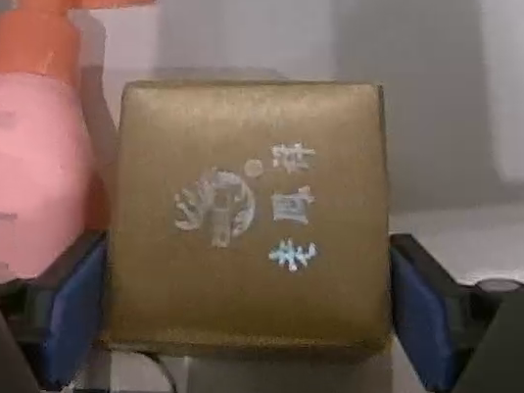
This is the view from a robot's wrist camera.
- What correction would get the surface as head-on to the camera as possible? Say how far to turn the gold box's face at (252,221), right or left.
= Turn it 4 degrees right
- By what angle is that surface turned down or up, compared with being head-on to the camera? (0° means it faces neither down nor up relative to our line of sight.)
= 14 degrees up
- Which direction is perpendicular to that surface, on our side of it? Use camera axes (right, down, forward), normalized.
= x=-0.05, y=-0.28, z=-0.96
